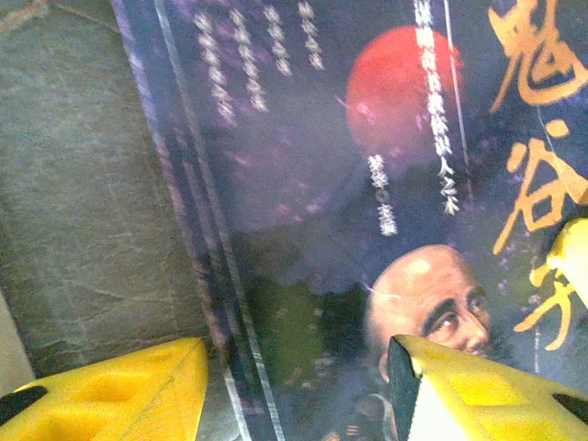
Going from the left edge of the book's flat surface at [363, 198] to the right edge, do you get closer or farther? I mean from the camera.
Farther
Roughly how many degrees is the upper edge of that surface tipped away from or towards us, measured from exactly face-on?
Towards us by 7°
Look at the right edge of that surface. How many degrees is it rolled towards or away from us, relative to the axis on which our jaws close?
Away from us by 16°
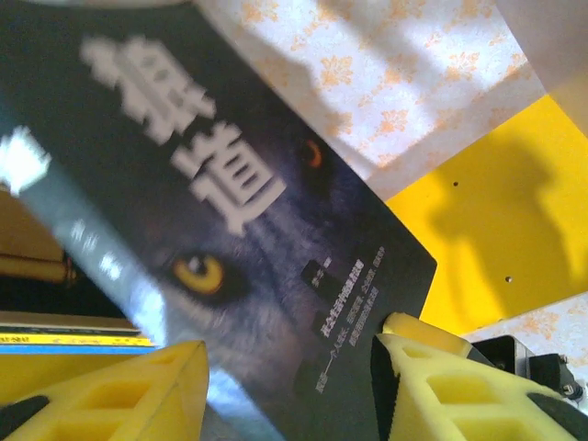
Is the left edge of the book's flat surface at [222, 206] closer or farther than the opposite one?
Closer
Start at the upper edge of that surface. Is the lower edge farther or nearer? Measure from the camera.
Nearer
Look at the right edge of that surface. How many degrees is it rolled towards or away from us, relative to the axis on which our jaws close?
Away from us by 36°
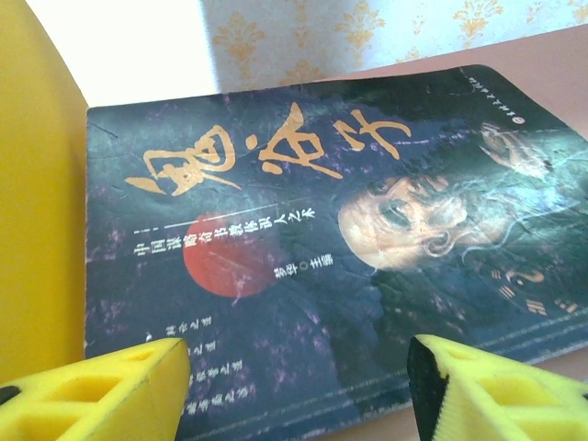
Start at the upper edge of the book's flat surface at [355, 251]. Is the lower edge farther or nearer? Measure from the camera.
Nearer
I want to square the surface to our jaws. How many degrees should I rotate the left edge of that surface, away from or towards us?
Turn it away from us by 1°
